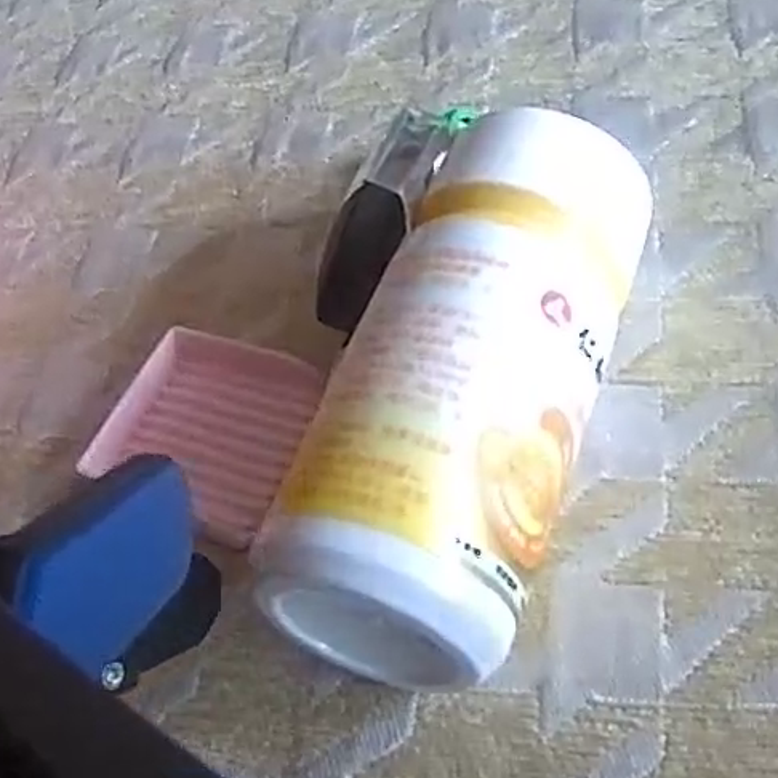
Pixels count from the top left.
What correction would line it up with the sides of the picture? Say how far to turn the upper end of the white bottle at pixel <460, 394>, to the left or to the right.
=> turn it 21 deg to the left
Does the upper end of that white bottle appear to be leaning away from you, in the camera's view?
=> yes
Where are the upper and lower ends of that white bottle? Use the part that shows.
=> <566, 115> and <354, 672>
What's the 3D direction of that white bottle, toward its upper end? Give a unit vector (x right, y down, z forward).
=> [0.34, -0.80, 0.50]
